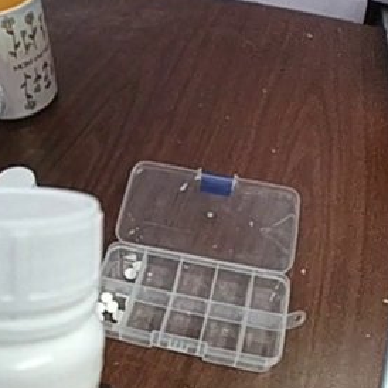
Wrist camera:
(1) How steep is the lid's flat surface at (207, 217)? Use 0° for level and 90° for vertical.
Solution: 2 deg
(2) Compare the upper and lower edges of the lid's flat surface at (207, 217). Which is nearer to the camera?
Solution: the lower edge
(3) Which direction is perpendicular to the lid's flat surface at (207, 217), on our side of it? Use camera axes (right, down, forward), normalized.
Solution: (0.04, -0.67, -0.74)
